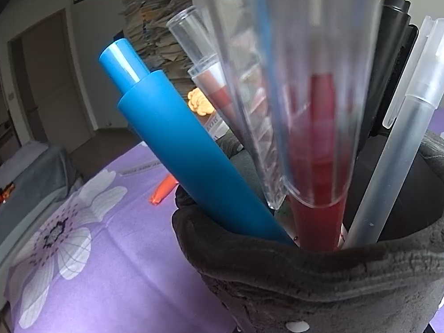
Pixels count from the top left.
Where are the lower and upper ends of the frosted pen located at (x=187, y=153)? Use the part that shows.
(x=276, y=259) and (x=110, y=45)
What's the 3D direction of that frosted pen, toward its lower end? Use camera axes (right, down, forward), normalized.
x=0.59, y=0.76, z=0.27
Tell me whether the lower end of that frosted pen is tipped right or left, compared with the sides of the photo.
Right
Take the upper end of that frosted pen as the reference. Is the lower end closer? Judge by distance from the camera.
Nope
